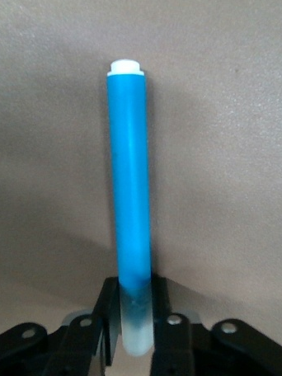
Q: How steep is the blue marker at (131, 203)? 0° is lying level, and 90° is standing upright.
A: 2 deg
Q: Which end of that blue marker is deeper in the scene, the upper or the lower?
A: lower
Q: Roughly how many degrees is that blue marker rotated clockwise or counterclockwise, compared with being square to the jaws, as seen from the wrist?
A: 1 deg CCW
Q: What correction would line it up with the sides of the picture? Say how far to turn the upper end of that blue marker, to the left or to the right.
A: turn it 3 deg right
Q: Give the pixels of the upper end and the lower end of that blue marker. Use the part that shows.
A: (124, 59) and (140, 355)
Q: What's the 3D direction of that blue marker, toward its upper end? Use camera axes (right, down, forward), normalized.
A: [-0.04, -0.96, -0.27]
